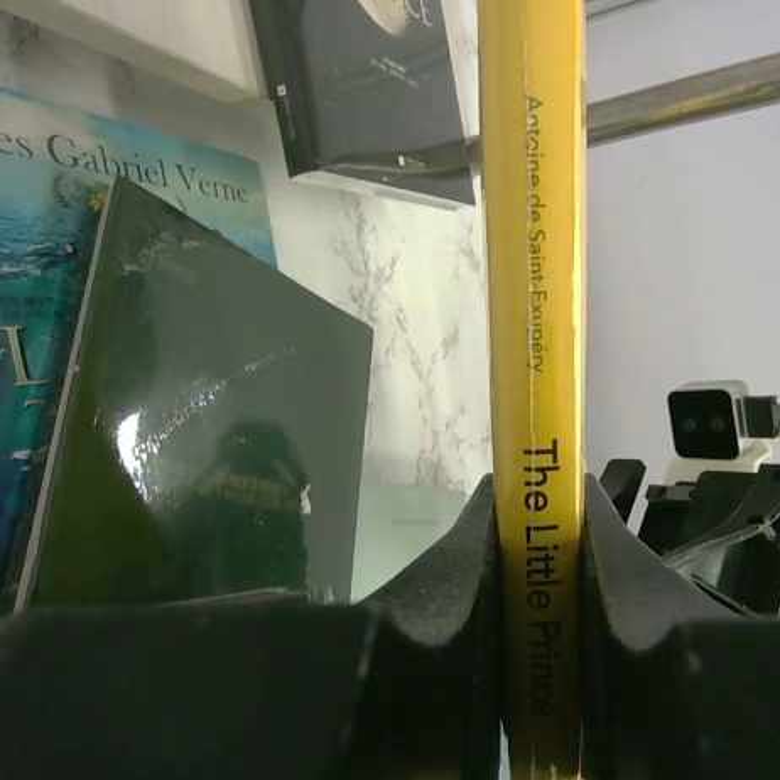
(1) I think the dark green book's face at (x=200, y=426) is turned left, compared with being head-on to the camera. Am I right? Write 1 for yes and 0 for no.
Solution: 0
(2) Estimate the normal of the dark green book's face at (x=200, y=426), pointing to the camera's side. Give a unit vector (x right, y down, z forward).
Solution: (0.83, -0.10, -0.55)
